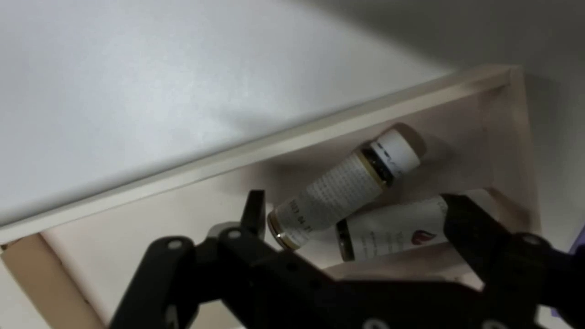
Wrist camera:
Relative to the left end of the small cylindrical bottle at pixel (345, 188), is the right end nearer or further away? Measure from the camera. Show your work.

Ends: right (420, 136); left (274, 237)
Axis, left to right (right, down, forward): x=0.79, y=-0.58, z=-0.22
Result: Nearer

